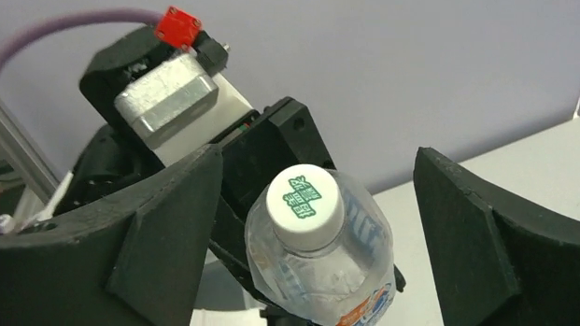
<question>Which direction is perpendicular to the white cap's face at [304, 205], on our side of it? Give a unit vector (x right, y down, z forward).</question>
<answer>[-0.21, -0.38, -0.90]</answer>
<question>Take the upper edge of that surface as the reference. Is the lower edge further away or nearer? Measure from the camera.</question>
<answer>nearer</answer>
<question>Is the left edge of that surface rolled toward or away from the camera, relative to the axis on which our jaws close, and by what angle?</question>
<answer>8 degrees away from the camera</answer>
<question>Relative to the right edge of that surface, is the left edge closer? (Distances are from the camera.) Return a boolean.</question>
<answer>false</answer>
